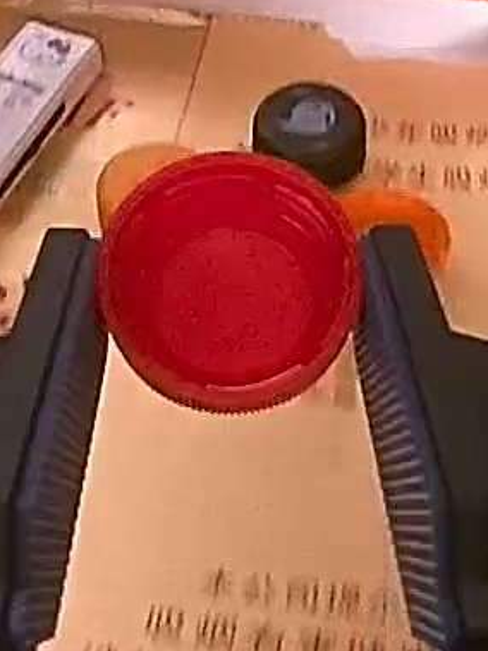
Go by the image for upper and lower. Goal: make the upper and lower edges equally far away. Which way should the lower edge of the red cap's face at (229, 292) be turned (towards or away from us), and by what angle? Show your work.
Normal (right, down, forward): (0.04, -0.21, -0.98)
Result: turn it away from us by 14°
